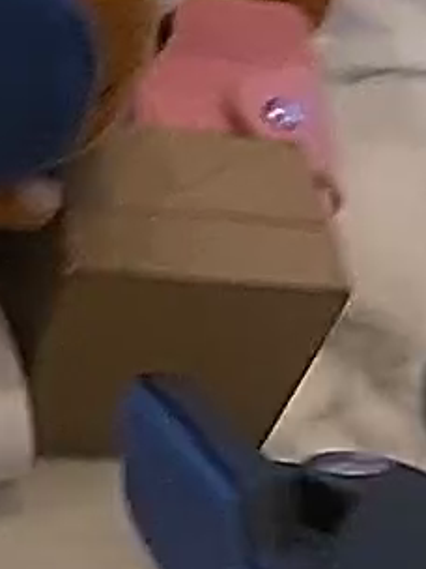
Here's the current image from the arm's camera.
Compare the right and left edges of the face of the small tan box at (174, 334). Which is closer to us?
the left edge
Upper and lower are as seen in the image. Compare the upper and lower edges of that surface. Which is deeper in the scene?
the lower edge
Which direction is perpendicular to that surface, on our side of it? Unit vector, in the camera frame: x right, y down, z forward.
[0.20, 0.70, -0.68]
